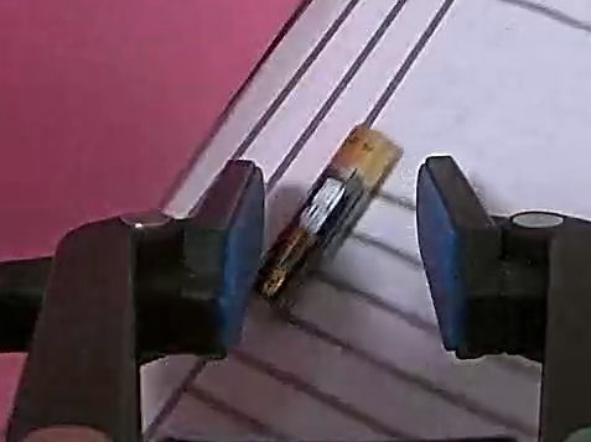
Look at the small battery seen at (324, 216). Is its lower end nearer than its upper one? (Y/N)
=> Y
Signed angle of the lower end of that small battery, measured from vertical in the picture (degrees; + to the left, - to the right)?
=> 37
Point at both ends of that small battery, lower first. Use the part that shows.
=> (263, 298) and (385, 134)
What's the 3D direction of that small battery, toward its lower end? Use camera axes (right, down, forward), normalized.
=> [-0.56, 0.75, -0.36]
